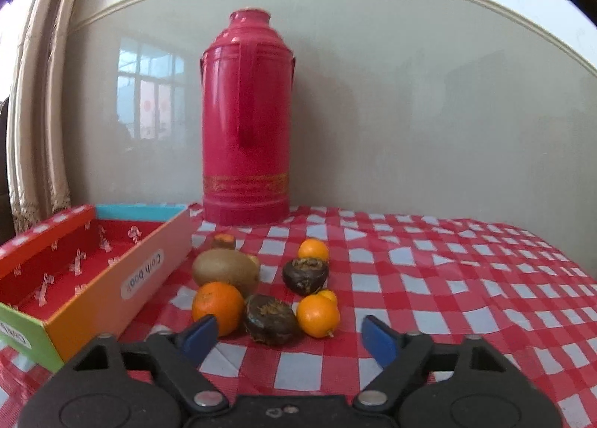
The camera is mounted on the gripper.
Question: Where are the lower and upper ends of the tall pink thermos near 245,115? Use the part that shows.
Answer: 247,226 and 248,8

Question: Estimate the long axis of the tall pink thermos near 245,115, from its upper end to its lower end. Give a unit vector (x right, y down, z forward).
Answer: x=-0.03, y=0.94, z=0.33

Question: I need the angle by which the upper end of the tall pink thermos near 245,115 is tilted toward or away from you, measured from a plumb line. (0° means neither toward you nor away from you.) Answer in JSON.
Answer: {"direction": "toward", "degrees": 1}

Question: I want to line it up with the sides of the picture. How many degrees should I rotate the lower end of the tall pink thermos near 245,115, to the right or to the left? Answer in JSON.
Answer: {"turn": "none", "degrees": 0}

